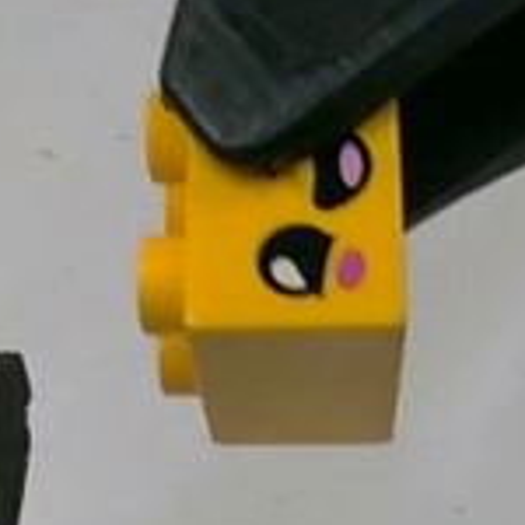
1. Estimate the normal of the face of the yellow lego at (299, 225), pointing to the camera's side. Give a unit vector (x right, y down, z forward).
x=-0.08, y=-0.35, z=-0.93
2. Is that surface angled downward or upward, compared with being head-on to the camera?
Up.
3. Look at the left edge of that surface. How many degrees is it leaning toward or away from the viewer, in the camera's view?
4° away.
